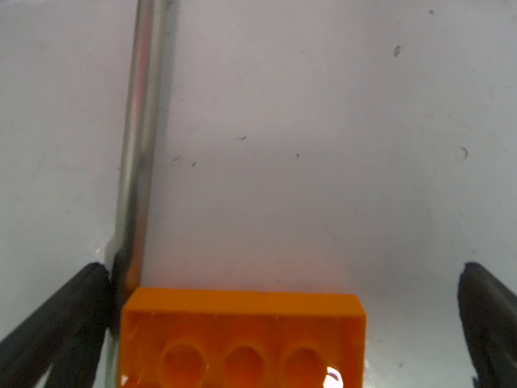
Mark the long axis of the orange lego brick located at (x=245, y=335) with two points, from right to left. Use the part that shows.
(x=367, y=333) and (x=117, y=337)
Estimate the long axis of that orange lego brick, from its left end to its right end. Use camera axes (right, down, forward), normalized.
x=1.00, y=0.03, z=0.06
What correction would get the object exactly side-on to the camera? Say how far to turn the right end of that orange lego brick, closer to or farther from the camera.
Turn it 2 deg closer to the camera.
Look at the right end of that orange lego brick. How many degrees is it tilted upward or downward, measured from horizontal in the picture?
1 deg upward.
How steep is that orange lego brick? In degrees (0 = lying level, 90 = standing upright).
2 deg.
